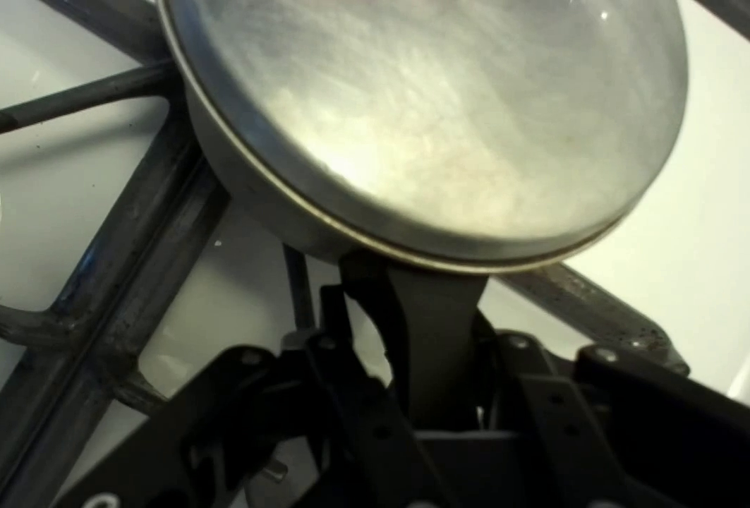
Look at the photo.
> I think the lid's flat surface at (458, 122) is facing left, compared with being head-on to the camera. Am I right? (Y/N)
N
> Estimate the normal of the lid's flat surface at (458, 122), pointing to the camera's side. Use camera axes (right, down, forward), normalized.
(0.34, -0.05, -0.94)
